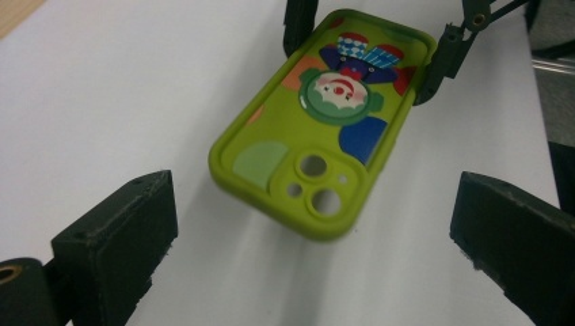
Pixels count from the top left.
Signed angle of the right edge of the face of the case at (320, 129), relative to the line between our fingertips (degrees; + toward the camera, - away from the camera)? 0
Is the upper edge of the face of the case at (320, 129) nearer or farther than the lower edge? farther
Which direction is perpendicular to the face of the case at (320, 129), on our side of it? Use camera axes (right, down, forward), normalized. (-0.01, -0.52, -0.86)
